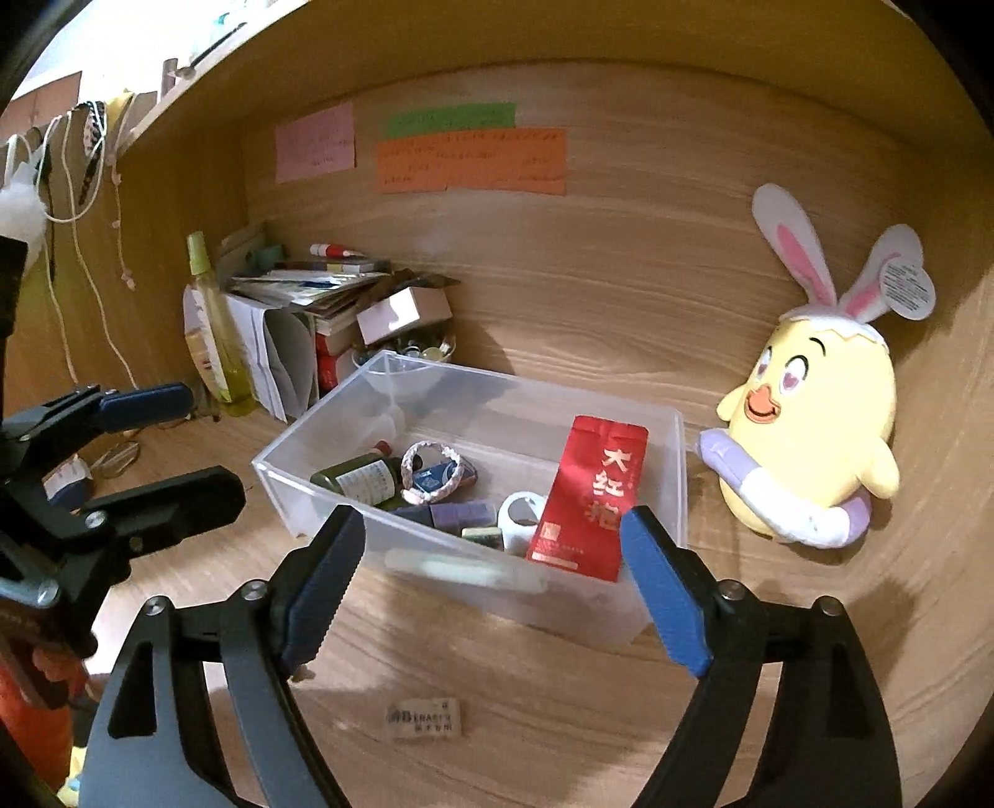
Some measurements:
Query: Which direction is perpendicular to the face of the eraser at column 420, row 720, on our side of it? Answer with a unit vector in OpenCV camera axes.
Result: (0.00, -0.82, -0.57)
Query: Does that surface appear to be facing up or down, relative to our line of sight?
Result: Up.
